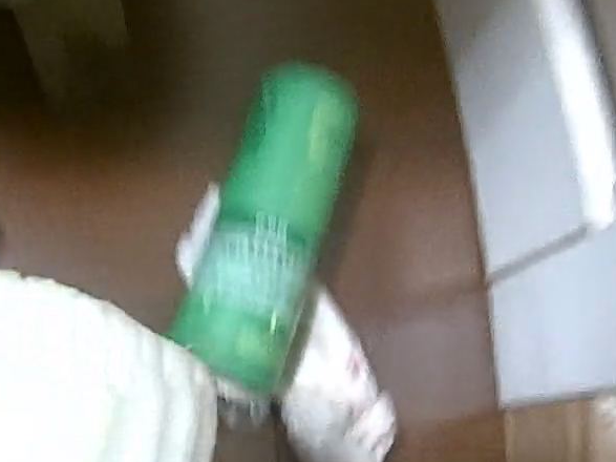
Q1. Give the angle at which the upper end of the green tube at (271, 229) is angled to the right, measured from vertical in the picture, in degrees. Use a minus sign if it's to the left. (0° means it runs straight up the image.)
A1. 17

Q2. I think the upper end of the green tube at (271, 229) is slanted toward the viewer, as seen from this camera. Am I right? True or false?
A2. false

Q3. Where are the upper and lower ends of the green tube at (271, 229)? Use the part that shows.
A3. (318, 66) and (218, 392)

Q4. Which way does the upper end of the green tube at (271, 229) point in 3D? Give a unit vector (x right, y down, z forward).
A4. (0.28, -0.92, 0.28)

